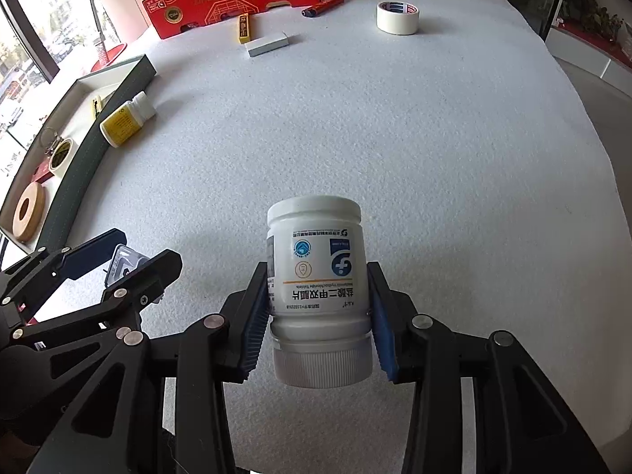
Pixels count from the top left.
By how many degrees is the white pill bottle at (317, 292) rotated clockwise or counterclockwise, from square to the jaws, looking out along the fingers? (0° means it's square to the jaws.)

5 deg counterclockwise

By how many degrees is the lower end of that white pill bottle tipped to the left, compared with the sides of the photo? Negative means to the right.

-4

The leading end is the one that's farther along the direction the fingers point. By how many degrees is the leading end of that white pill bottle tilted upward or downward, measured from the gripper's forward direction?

58 deg upward

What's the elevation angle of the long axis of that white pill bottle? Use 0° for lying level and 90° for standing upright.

11 deg

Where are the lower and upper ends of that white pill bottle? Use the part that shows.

(325, 388) and (310, 194)

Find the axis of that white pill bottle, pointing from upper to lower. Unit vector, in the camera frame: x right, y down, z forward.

x=0.07, y=0.99, z=-0.16

